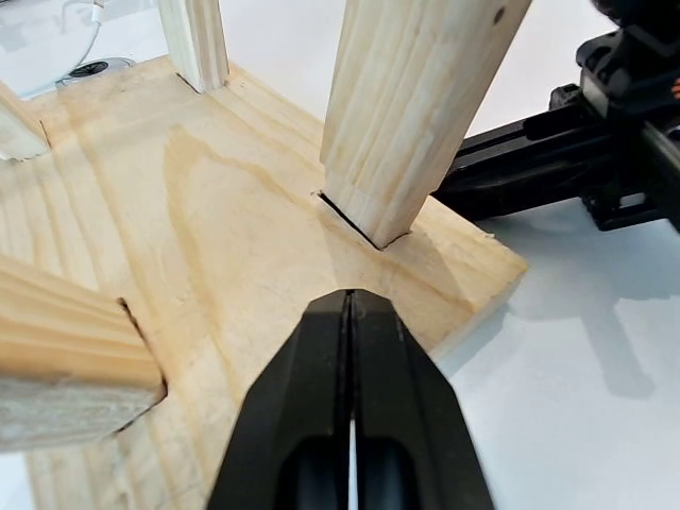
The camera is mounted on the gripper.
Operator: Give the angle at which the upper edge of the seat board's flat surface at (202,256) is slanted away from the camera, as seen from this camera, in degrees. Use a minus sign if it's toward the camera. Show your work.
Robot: Normal (right, down, forward): [-0.06, -0.59, -0.81]
Result: 39
